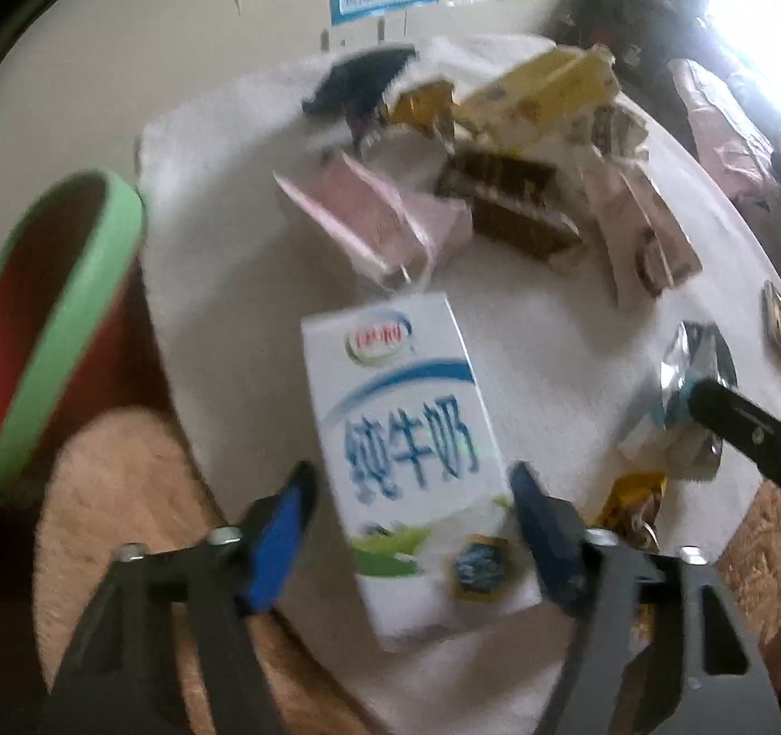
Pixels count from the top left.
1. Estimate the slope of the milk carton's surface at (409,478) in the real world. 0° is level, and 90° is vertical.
2 degrees
